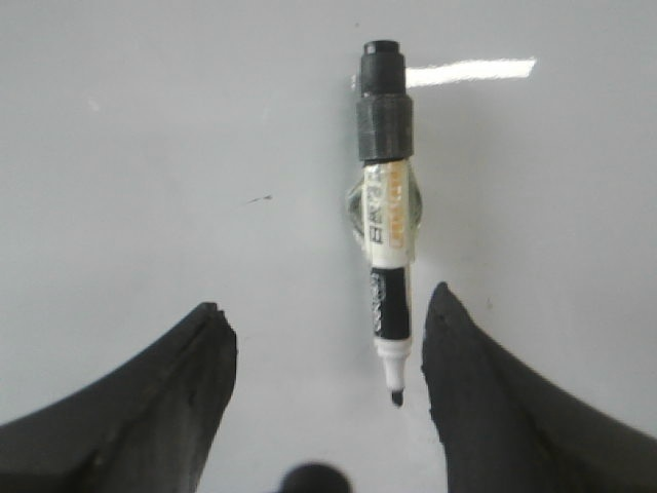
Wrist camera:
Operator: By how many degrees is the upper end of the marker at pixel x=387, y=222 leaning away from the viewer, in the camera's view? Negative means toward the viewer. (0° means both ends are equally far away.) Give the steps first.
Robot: Ends: upper x=379, y=40; lower x=396, y=405
Axis, lower to upper (right, down, forward): (-0.07, -0.97, -0.22)
Result: -12
